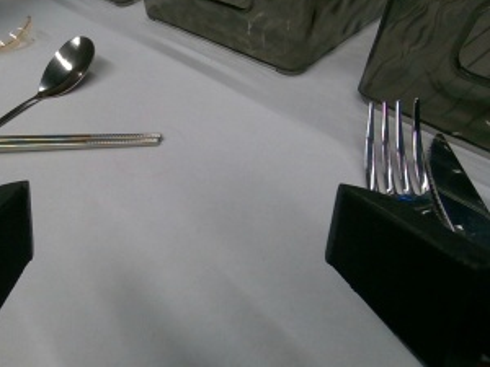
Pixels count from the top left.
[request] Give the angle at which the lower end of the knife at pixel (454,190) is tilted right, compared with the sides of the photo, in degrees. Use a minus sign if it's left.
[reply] 24
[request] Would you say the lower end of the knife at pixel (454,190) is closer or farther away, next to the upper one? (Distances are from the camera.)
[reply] closer
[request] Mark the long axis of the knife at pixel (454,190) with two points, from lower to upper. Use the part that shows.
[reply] (480,248) and (431,136)
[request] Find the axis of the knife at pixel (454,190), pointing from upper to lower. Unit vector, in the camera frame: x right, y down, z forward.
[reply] x=-0.04, y=0.77, z=-0.64
